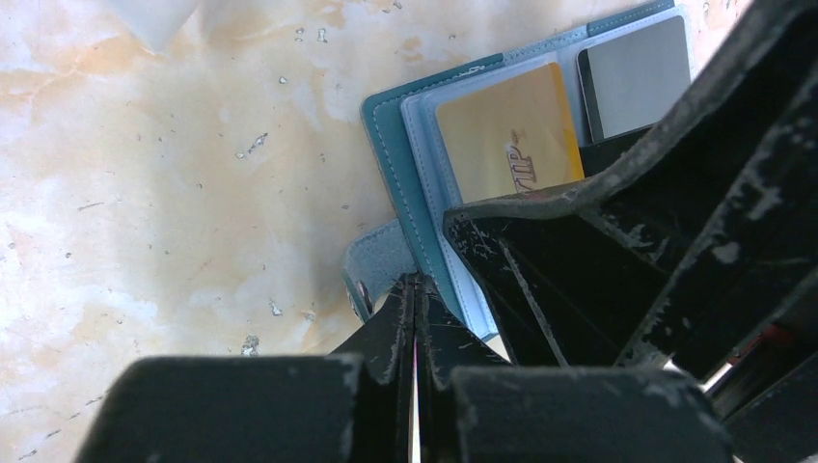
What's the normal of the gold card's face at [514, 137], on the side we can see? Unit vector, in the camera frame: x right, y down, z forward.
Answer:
x=0.31, y=0.10, z=-0.94
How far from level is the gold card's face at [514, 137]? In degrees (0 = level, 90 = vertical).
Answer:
6°.
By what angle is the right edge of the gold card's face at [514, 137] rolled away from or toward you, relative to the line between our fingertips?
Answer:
Away from me by 19°.
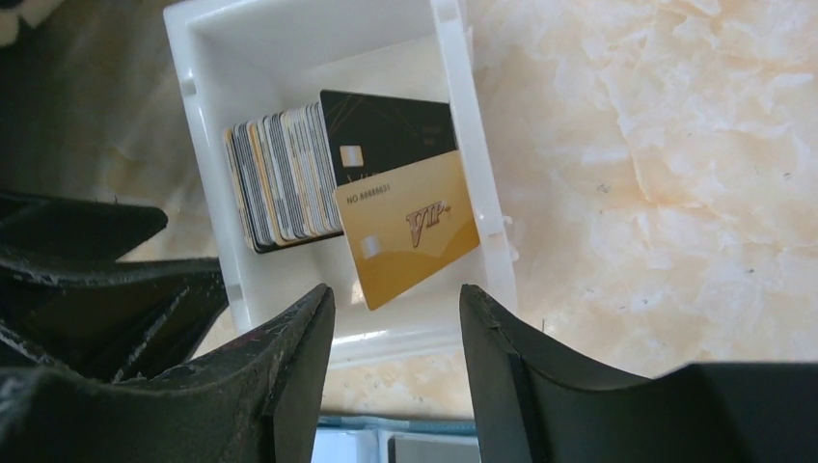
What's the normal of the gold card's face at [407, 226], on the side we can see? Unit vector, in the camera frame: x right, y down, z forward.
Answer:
x=0.70, y=-0.08, z=-0.71
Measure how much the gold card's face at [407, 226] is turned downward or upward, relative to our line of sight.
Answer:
Upward by 7°.
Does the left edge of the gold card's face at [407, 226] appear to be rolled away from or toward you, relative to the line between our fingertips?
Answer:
Toward me.
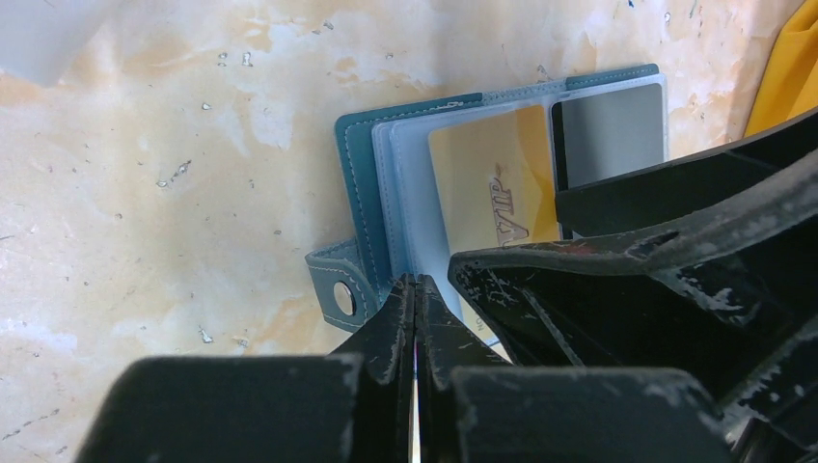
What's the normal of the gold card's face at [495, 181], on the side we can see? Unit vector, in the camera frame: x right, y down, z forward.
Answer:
x=0.42, y=0.13, z=-0.90
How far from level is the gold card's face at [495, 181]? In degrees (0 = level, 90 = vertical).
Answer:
2°.
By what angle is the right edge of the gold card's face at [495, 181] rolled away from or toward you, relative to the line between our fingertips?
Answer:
Away from me by 26°.
